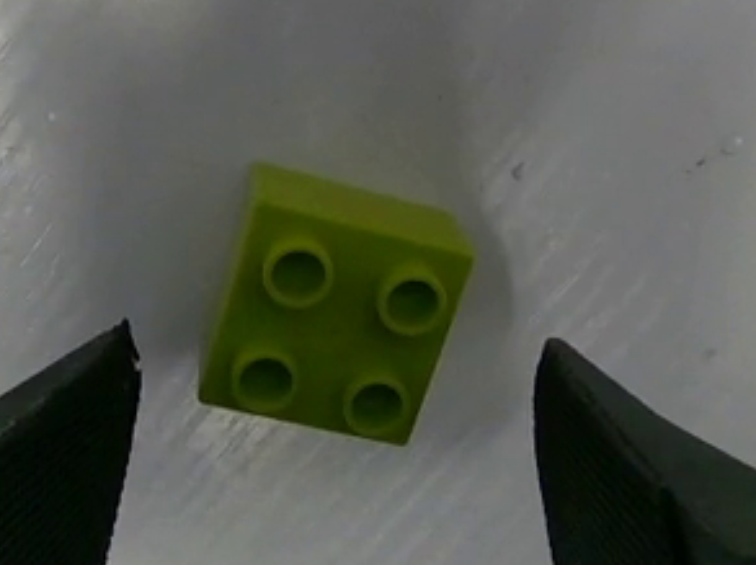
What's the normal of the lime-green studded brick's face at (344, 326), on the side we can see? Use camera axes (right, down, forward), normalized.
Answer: [0.12, 0.33, -0.94]
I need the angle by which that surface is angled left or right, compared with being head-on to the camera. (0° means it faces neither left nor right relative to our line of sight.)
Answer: right by 6°
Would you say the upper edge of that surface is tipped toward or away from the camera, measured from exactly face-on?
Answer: toward the camera
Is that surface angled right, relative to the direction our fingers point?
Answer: yes
